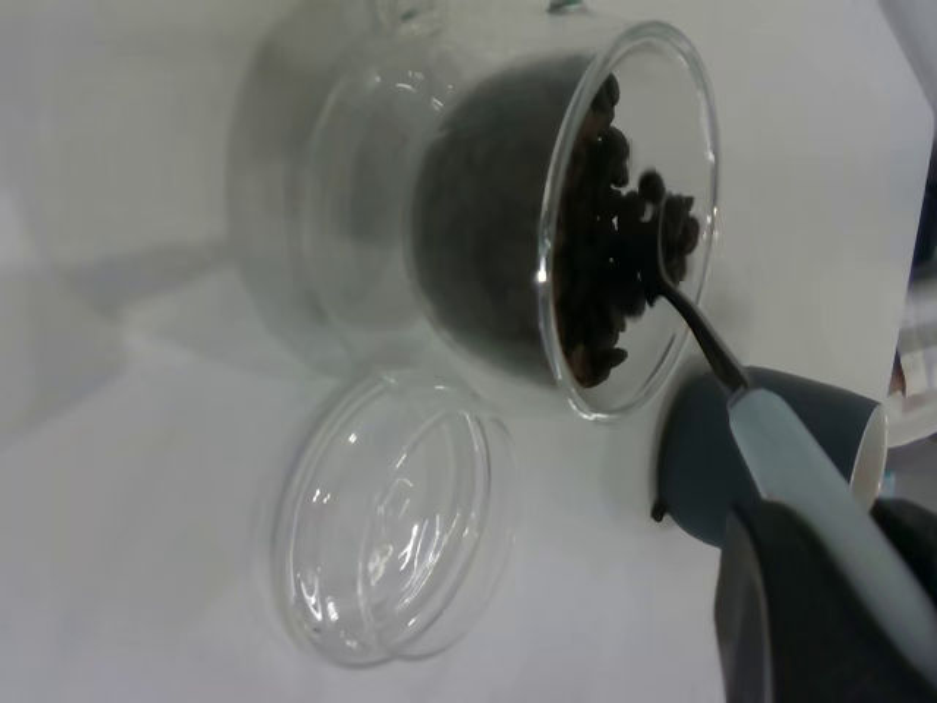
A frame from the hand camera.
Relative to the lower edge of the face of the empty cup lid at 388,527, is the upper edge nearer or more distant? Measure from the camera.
Nearer.
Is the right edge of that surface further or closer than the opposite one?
Further.
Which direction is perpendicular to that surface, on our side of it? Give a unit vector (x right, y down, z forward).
x=0.81, y=0.15, z=-0.57
